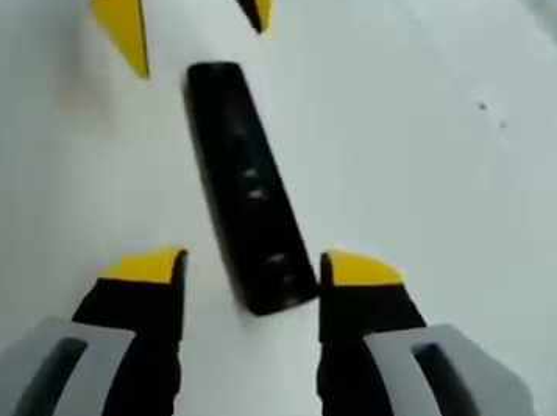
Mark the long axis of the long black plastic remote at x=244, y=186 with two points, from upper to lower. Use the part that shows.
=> x=207, y=61 and x=284, y=309
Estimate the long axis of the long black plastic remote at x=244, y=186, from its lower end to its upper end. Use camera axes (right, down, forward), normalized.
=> x=-0.32, y=-0.93, z=0.18
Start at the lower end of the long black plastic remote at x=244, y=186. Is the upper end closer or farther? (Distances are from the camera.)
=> farther
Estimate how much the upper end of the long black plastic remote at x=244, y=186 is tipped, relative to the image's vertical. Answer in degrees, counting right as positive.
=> -17
